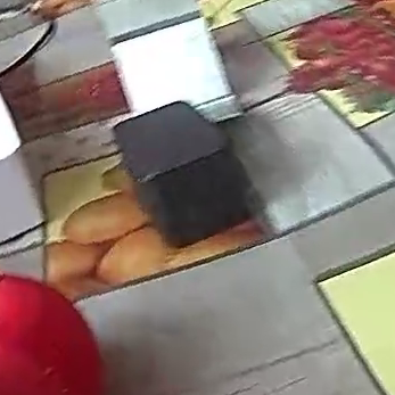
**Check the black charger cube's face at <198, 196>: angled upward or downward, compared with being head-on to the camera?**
Downward

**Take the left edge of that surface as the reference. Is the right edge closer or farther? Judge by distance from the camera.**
Farther

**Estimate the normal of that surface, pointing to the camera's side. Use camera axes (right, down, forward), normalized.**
(0.32, 0.39, -0.86)

